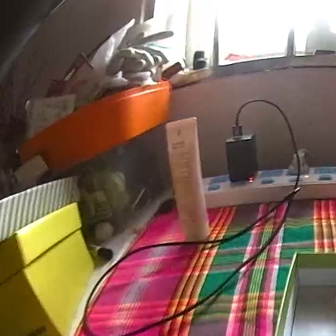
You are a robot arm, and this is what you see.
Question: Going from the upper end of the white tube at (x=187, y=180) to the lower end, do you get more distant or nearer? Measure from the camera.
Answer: more distant

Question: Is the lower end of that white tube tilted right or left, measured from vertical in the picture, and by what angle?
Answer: 7° right

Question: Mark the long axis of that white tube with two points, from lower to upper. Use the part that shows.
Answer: (x=197, y=241) and (x=181, y=119)

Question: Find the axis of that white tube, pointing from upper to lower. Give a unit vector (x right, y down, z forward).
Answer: [0.21, 0.97, 0.13]

